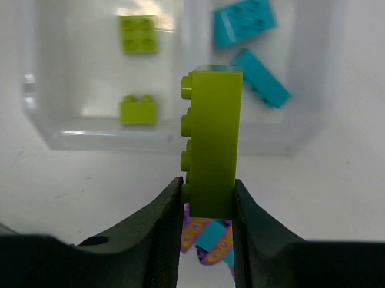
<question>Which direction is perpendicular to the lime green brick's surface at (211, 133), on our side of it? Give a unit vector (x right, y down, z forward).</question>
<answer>x=-0.12, y=0.30, z=-0.94</answer>
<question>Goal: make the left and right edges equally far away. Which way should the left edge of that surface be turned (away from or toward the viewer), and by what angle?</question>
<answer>Turn it 4° toward the viewer.</answer>
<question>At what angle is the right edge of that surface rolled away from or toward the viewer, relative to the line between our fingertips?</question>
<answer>1° toward the viewer.</answer>
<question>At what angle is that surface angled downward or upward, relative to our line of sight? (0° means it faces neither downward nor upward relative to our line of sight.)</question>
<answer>16° downward.</answer>
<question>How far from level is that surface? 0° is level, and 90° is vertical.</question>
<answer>14°.</answer>
